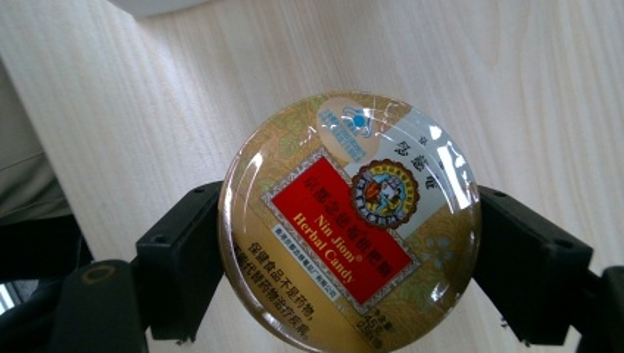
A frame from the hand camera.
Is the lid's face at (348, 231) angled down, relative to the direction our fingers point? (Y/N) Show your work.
Normal (right, down, forward): (0.01, 0.03, -1.00)
Fingers: (-0.01, -0.29, 0.96)
Result: N
